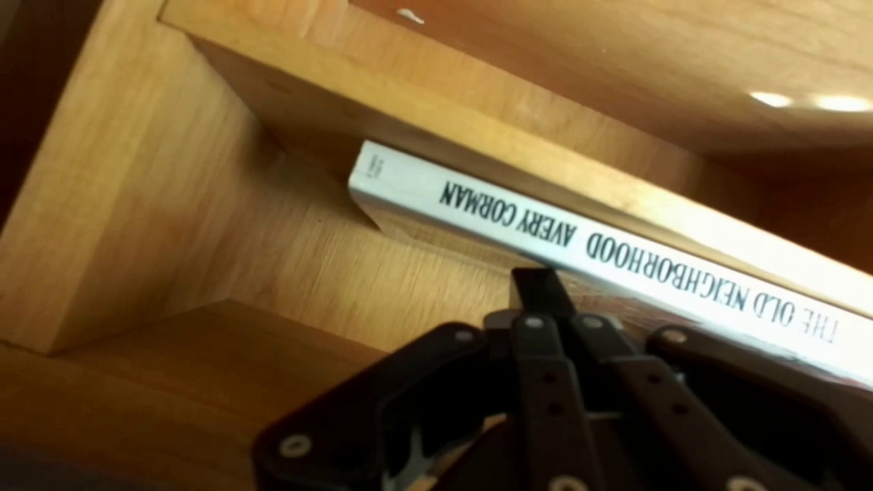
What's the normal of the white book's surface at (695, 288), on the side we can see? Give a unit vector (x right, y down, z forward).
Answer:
x=0.03, y=0.10, z=-0.99
